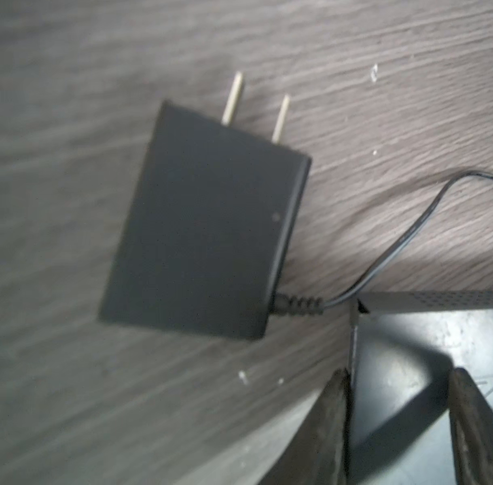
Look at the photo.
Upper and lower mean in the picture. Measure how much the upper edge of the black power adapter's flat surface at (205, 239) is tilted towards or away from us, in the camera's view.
towards by 3°
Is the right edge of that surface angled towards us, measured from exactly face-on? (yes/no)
yes
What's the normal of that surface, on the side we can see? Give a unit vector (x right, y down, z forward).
[-0.10, 0.07, -0.99]
